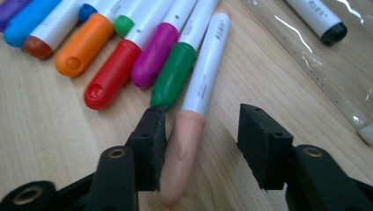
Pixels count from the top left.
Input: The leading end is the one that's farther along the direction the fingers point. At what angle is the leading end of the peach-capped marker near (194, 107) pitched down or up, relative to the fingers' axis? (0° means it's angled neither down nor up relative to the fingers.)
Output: up by 47 degrees
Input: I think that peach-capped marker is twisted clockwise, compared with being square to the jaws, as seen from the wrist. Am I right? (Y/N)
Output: Y
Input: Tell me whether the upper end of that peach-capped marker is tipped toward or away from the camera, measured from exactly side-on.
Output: away
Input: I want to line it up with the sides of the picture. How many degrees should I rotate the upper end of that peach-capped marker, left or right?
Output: turn it left by 16 degrees
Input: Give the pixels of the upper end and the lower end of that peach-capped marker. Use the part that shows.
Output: (223, 9) and (165, 205)
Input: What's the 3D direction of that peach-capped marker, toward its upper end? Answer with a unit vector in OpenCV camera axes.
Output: (0.27, -0.87, 0.42)
